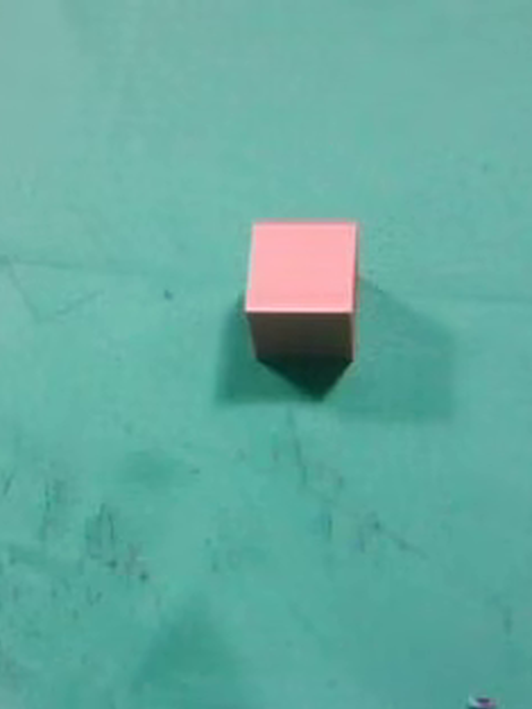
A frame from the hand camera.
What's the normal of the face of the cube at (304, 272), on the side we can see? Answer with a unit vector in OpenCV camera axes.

[-0.13, -0.47, -0.87]

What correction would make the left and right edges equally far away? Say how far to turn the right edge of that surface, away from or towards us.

turn it away from us by 7°

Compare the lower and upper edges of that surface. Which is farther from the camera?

upper

